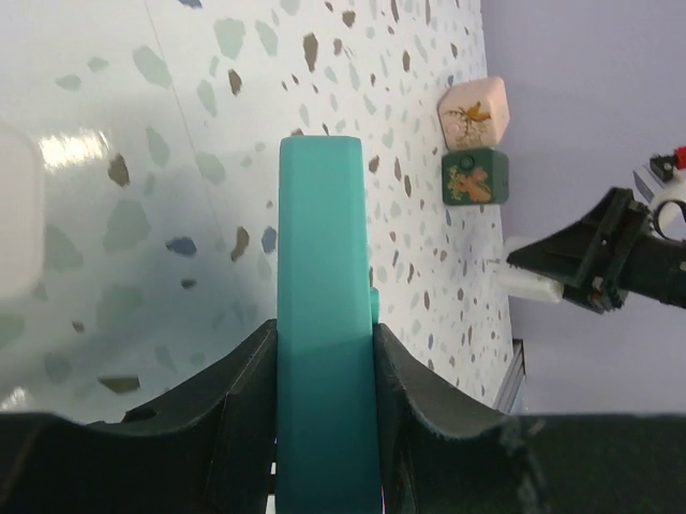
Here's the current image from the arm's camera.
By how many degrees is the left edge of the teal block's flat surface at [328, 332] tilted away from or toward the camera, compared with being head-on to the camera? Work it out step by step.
Normal (right, down, forward): (0.05, -0.31, -0.95)
Result: Toward by 1 degree.
